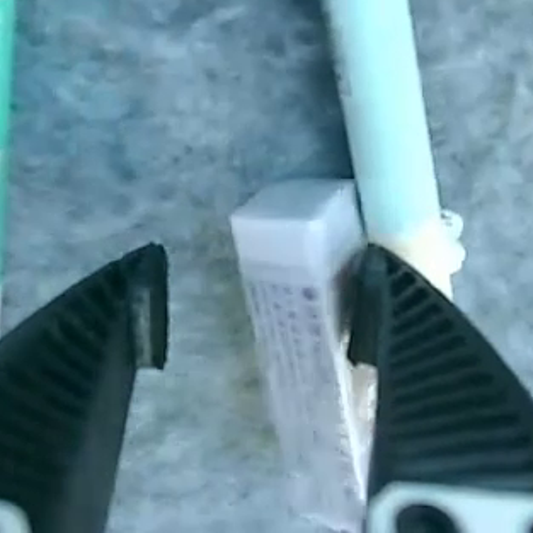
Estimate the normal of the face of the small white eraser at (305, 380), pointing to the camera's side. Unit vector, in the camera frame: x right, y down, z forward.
x=-0.46, y=0.50, z=-0.74
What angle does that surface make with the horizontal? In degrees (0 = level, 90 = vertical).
30°
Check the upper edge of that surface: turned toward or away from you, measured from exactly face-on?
toward
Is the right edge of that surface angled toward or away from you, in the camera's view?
toward
